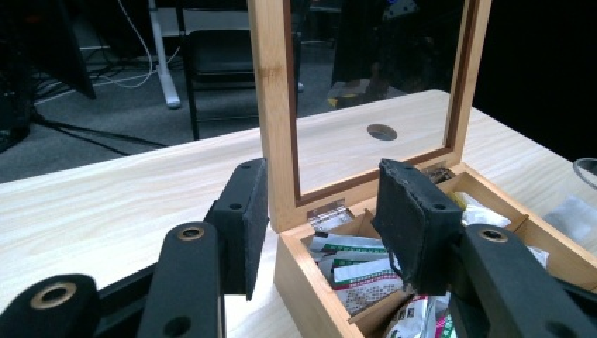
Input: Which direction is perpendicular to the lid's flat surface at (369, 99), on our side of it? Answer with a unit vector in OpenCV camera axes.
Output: (0.51, 0.34, -0.79)
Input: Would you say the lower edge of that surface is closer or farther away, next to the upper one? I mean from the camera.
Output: Farther away.
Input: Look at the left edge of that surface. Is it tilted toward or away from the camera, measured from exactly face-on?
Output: Toward the camera.
